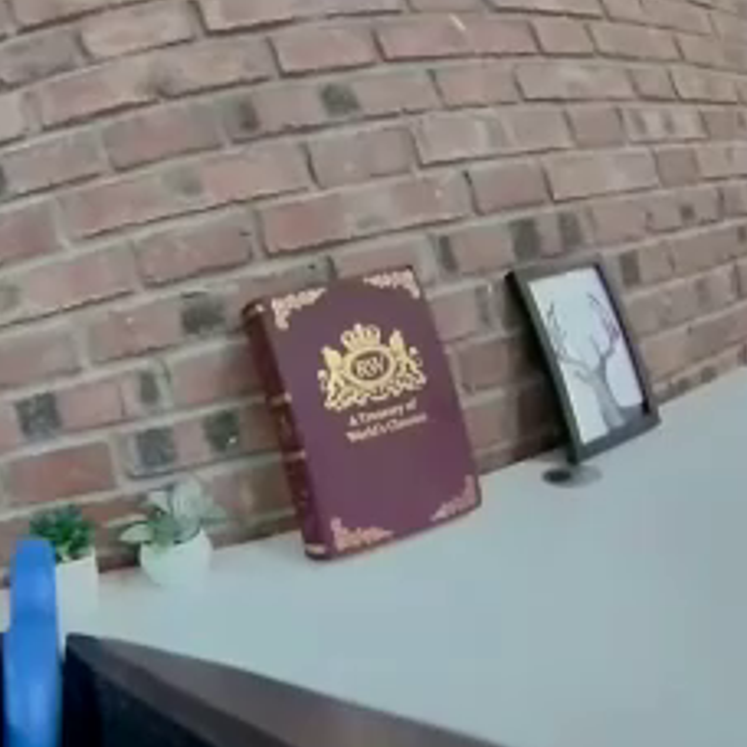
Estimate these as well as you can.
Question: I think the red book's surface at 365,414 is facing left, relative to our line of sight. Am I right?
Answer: No.

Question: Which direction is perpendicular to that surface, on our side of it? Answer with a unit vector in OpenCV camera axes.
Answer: [0.47, -0.18, -0.87]

